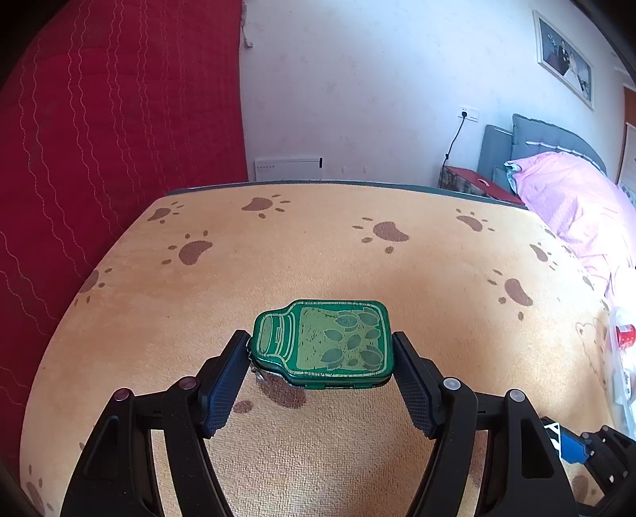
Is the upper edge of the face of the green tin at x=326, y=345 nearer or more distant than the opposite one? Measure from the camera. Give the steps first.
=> Normal (right, down, forward): x=0.01, y=-0.69, z=-0.73
Result: more distant
